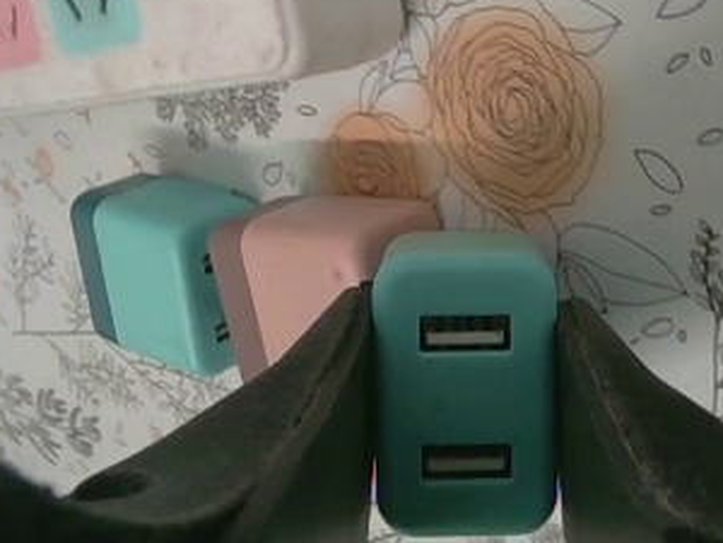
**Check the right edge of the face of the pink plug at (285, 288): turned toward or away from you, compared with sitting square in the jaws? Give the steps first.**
Normal (right, down, forward): x=-0.73, y=0.31, z=-0.61
Line between the fingertips: x=0.99, y=0.01, z=-0.13
Result: Toward

